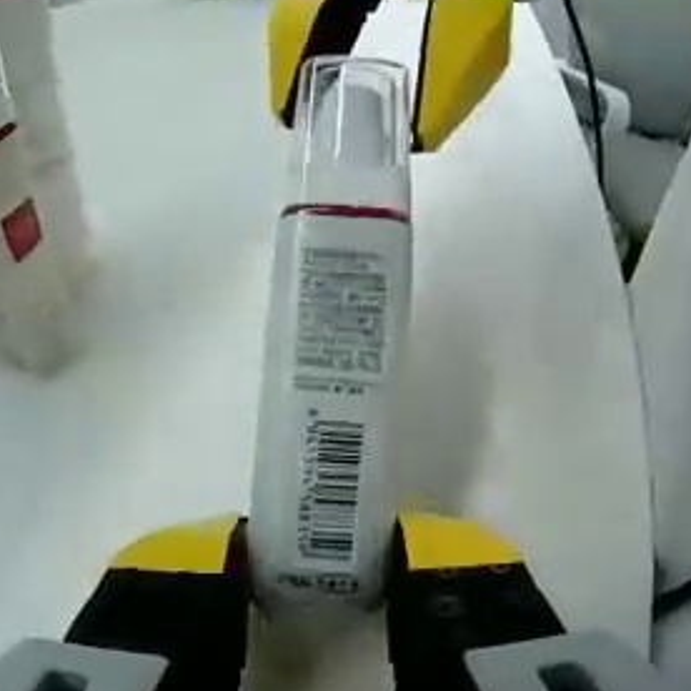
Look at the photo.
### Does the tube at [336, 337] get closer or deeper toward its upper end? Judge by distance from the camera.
Deeper

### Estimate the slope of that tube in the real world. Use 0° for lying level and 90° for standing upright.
39 degrees

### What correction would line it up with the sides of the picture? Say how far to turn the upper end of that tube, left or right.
Turn it left by 5 degrees

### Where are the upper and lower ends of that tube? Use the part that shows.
[357, 59] and [308, 613]

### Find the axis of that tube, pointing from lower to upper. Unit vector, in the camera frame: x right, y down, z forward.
(0.08, -0.99, 0.11)

